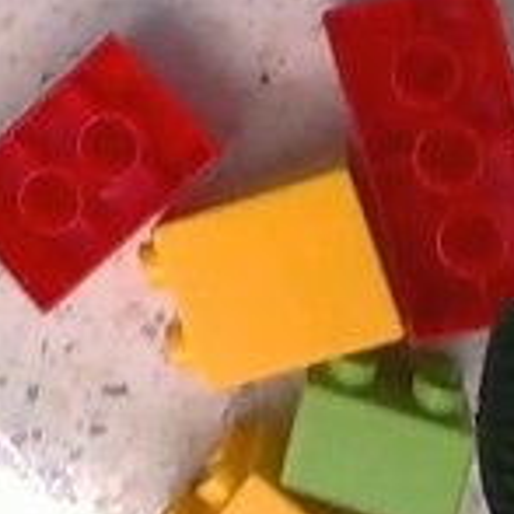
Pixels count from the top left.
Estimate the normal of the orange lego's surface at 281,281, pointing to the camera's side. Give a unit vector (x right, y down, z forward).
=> x=-0.07, y=0.21, z=-0.97
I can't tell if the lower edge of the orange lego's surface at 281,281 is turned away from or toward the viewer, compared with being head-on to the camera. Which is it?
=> Away
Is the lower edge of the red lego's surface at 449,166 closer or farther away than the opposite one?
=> Farther away
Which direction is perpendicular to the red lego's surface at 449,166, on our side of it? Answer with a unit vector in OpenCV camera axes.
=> x=-0.09, y=0.21, z=-0.97
